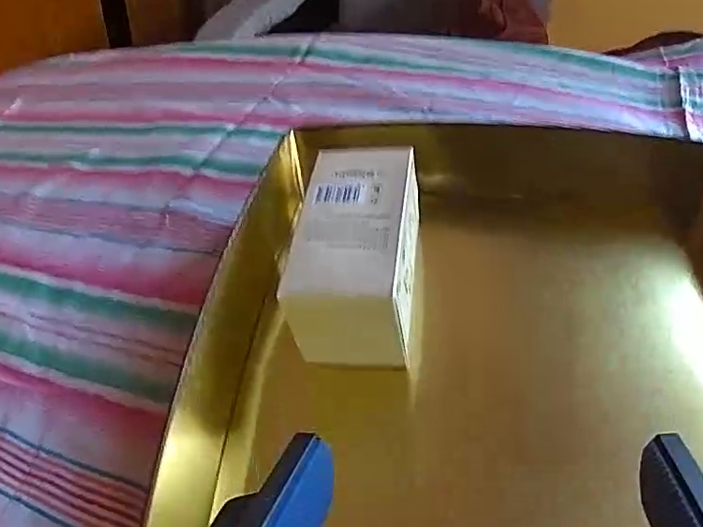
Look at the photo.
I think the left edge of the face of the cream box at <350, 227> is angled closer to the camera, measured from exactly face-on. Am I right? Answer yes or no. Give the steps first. Normal (right, down, forward): [-0.12, -0.63, -0.77]
Result: No
